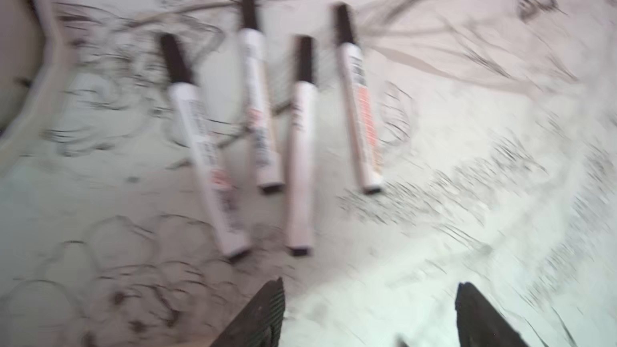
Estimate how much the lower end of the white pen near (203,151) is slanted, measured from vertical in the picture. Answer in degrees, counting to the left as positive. -18
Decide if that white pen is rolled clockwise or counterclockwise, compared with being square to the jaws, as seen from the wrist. CCW
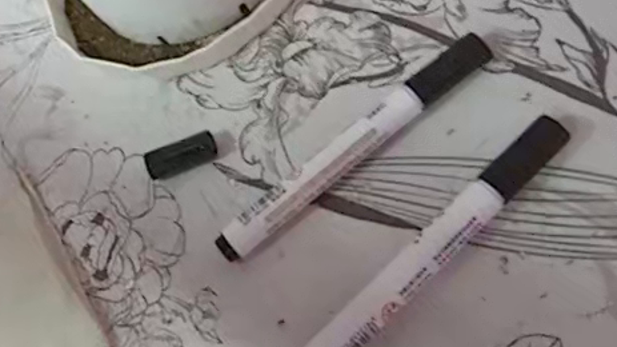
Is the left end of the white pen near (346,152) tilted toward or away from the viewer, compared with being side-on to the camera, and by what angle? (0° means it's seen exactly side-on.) toward by 6 deg
